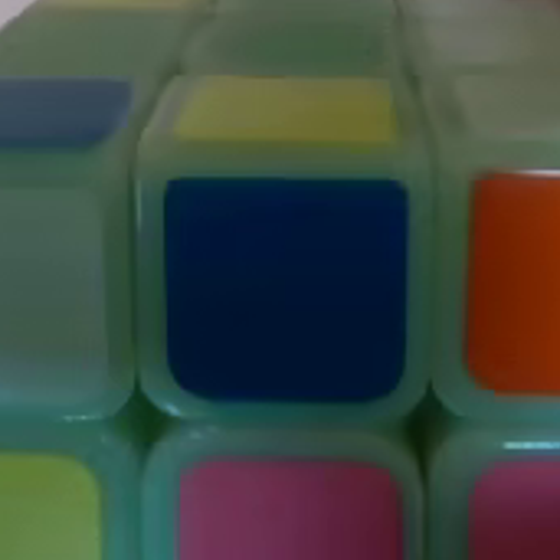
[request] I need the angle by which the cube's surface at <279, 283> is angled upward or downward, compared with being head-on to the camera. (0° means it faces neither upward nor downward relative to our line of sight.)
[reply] 27° down
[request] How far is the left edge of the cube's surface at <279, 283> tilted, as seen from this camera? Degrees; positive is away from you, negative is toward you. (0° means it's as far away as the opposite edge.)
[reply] 2
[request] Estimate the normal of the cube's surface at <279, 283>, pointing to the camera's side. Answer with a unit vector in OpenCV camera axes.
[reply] (-0.03, 0.45, -0.89)
